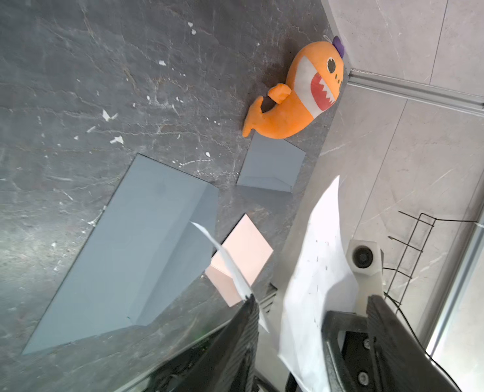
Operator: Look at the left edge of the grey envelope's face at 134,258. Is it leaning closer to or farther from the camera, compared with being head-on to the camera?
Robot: closer
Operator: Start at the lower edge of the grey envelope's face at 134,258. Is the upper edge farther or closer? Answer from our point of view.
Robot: closer
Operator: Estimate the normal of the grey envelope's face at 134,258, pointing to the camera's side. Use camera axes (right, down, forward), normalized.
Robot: [0.69, 0.38, -0.61]
